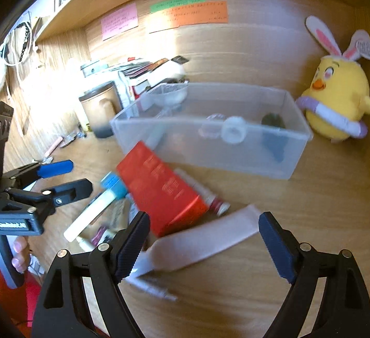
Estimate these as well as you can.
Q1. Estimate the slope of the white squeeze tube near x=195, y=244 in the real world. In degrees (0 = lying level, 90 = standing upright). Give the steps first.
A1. Ends: right x=261, y=214; left x=126, y=266
Axis, left to right (right, down, forward): (0.94, -0.25, 0.25)
Up: (-0.16, -0.70, -0.69)
Result: 8 deg

